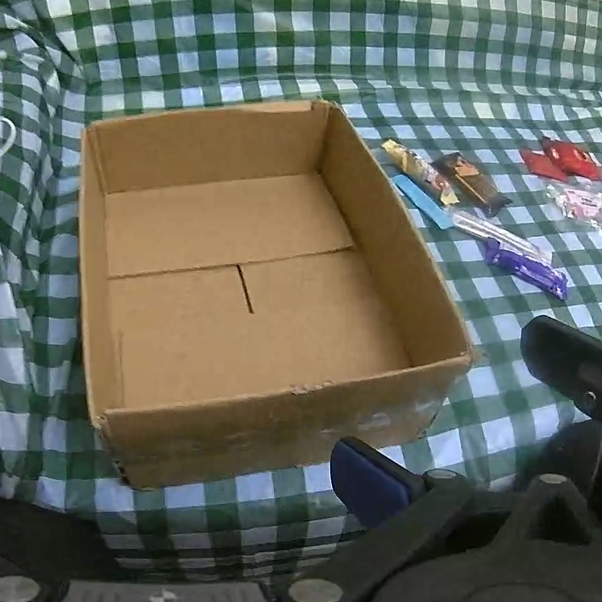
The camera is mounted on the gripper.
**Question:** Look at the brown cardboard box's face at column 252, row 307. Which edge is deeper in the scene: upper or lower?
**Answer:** the upper edge

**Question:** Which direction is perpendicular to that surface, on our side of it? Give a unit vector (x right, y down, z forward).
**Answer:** x=0.13, y=-0.60, z=-0.79

